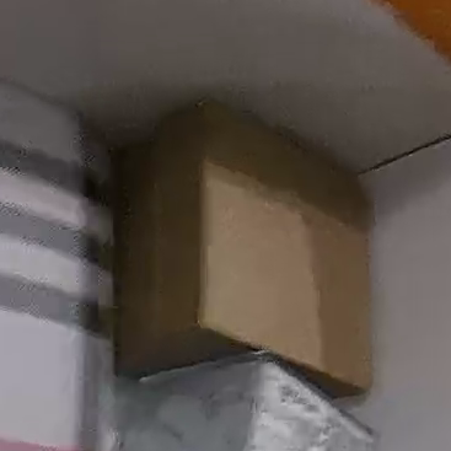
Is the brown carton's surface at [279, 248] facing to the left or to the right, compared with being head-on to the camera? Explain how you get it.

Normal (right, down, forward): (0.62, -0.39, -0.68)
Result: right

